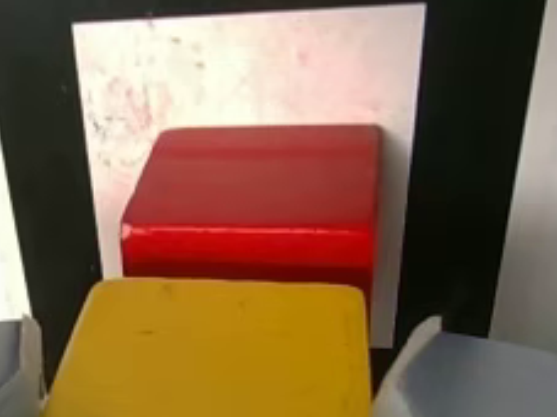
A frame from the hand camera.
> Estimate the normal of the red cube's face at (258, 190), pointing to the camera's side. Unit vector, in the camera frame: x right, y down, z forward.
x=-0.02, y=-0.89, z=-0.45
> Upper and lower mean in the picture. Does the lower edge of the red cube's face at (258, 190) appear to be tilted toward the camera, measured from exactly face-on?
Yes
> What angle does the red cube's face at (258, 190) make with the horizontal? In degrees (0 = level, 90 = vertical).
89°
